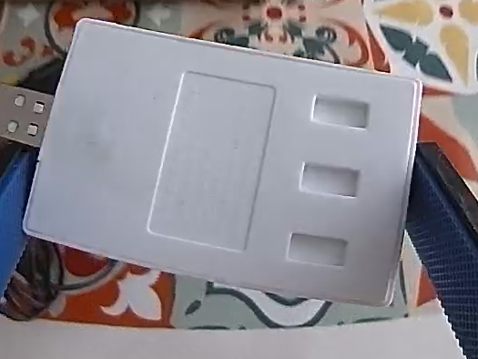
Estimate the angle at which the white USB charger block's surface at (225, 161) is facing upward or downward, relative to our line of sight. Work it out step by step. Normal (right, down, forward): (0.00, -0.06, -1.00)
Result: Upward by 5°
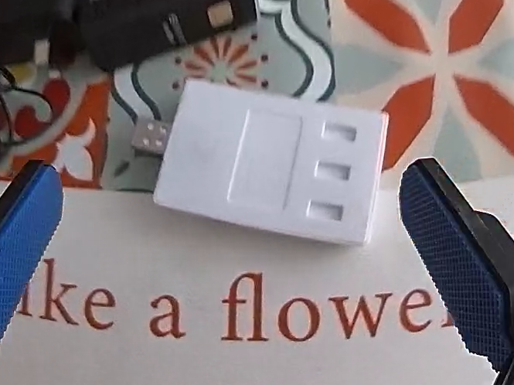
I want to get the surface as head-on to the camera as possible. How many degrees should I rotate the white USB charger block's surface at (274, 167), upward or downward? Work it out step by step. Normal (right, down, forward): (-0.05, -0.15, -0.99)
Result: Turn it downward by 11°
